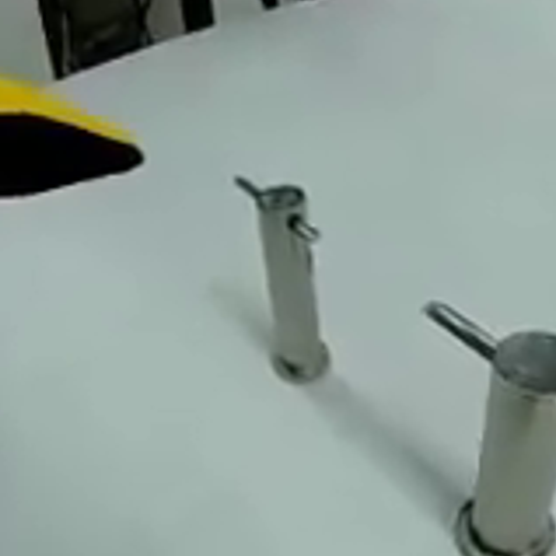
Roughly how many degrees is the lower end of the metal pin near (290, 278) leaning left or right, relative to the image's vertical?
7° right

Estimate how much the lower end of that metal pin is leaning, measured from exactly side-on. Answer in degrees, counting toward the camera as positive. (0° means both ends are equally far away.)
-38

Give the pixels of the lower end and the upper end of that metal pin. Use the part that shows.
(303, 382) and (279, 174)

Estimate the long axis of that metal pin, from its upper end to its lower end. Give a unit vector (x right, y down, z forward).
x=0.10, y=0.79, z=0.61

